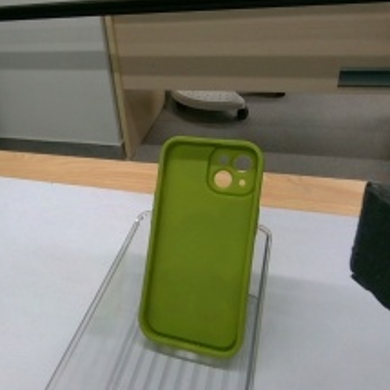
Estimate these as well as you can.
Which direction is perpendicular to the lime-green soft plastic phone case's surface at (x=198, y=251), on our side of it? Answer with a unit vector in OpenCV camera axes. x=-0.17, y=-0.07, z=-0.98
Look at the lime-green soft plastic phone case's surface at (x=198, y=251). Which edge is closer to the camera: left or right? the right edge
